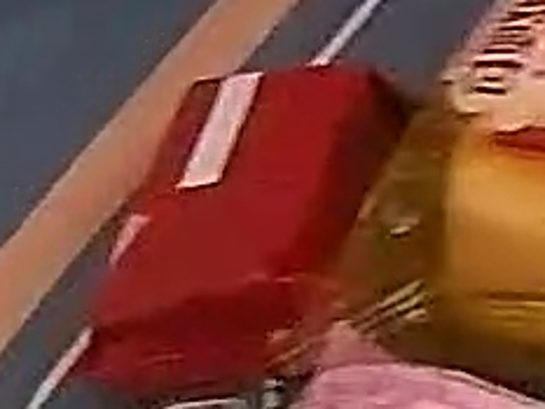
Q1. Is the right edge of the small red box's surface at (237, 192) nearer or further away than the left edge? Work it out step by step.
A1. Normal (right, down, forward): x=-0.36, y=-0.70, z=-0.62
Result: nearer

